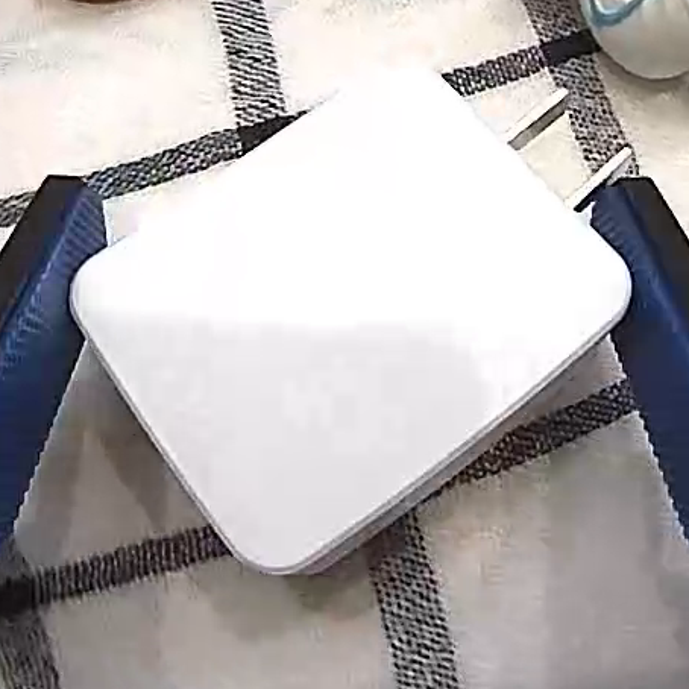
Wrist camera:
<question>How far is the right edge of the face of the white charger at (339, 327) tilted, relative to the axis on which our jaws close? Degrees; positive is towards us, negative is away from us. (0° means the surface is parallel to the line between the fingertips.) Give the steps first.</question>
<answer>Normal (right, down, forward): (-0.07, -0.24, -0.97)
Line between the fingertips: (1.00, 0.00, 0.01)
Result: 5</answer>
